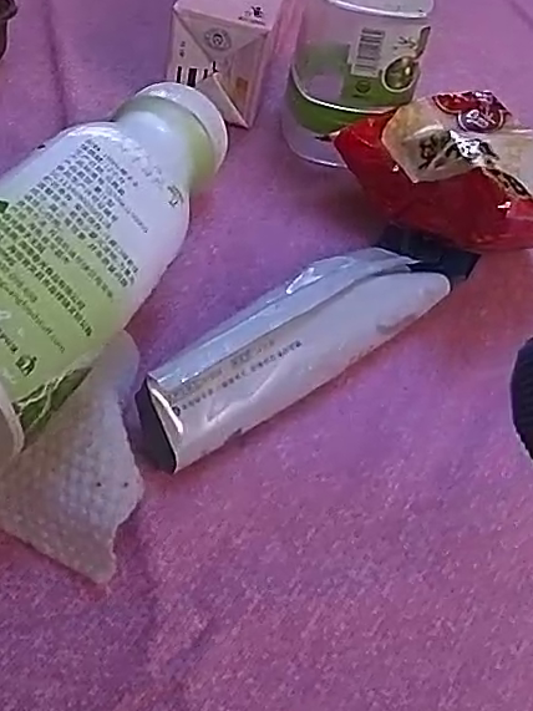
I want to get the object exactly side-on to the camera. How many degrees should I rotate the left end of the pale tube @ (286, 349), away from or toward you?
turn it 33° away from me

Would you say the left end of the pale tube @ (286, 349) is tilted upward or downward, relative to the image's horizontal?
downward

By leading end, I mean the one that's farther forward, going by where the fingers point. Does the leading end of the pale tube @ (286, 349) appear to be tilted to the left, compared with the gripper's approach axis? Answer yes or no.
no

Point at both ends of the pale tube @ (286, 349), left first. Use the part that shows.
(137, 438) and (431, 252)

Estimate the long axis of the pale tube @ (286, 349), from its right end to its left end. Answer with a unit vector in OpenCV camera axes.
[-0.74, 0.46, -0.49]

